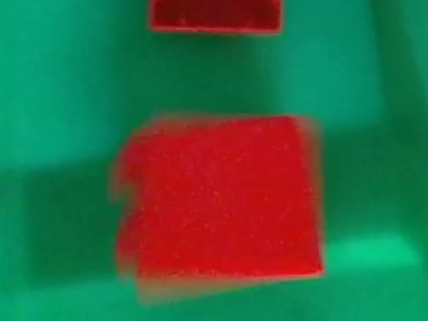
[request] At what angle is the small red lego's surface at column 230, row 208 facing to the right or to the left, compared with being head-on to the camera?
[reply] right by 7 degrees
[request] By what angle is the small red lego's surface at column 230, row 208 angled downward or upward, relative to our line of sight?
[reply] up by 1 degree
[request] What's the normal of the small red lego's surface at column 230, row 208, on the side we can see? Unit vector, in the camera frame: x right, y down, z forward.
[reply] (0.11, -0.07, -0.99)
